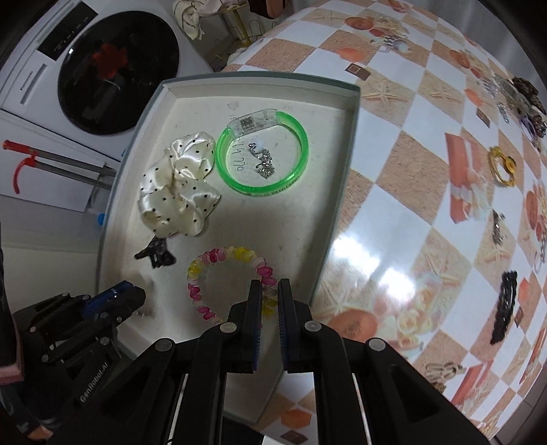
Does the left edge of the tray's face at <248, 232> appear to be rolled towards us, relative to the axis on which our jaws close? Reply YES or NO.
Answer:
NO
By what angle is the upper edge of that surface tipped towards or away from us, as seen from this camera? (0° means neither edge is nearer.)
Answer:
Away by 5°
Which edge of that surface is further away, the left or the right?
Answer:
Left
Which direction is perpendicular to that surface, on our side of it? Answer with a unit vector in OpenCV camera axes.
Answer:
[-0.20, -0.13, -0.97]
